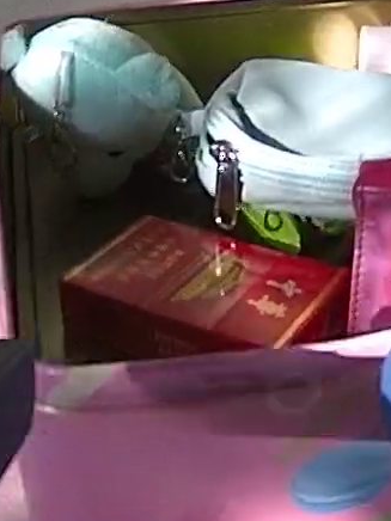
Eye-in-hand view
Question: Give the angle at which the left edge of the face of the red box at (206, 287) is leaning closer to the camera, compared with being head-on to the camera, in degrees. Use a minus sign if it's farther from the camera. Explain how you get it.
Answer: Normal (right, down, forward): [-0.03, -0.84, -0.53]
Result: -2

